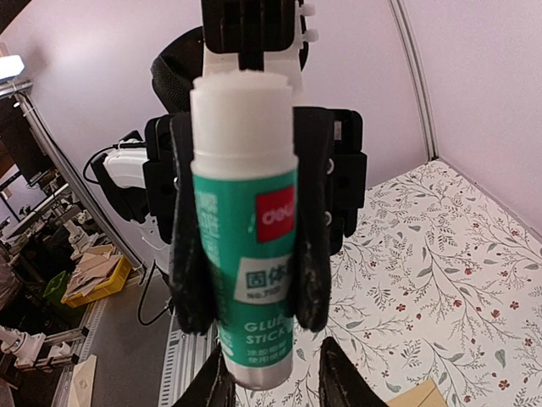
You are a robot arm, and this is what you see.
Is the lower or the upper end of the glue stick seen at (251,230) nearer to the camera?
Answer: Upper
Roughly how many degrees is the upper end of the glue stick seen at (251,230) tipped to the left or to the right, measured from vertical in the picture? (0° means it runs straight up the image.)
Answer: 3 degrees left
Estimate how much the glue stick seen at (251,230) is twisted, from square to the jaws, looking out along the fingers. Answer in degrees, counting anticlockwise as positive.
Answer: 0
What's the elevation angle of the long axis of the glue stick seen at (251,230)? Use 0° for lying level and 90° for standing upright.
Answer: 66 degrees
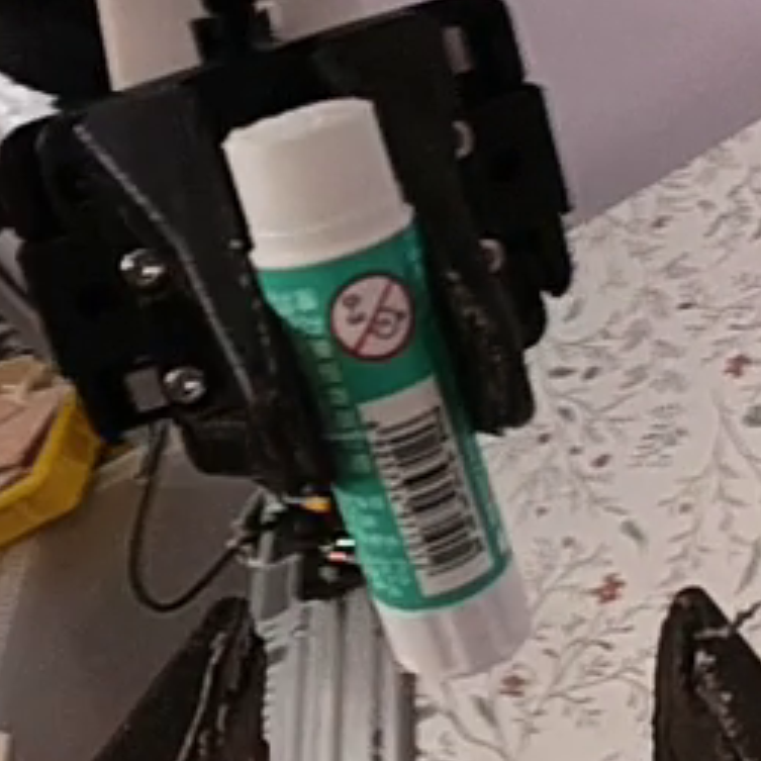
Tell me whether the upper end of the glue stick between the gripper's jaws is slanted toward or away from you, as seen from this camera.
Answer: Toward
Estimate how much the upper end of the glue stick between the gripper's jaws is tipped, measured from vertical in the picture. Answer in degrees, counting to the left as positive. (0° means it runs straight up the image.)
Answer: 18
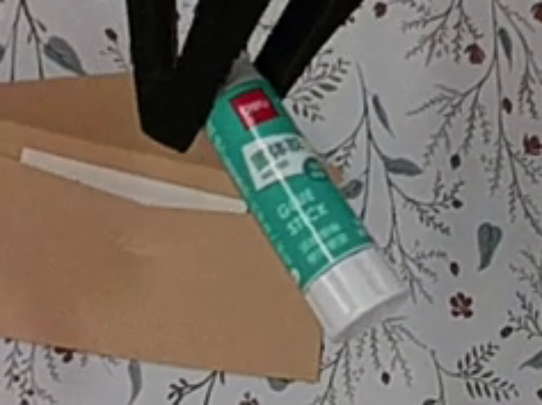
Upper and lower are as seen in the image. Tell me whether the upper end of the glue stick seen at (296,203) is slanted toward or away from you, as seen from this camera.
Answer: Away
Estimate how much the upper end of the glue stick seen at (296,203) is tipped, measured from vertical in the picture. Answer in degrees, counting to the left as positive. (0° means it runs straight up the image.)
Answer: 32
